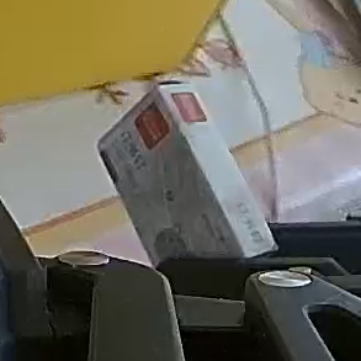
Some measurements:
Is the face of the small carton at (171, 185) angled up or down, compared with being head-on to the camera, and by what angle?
4° down.
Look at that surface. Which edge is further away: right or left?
Left.
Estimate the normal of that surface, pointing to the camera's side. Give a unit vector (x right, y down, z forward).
(-0.59, 0.05, -0.80)
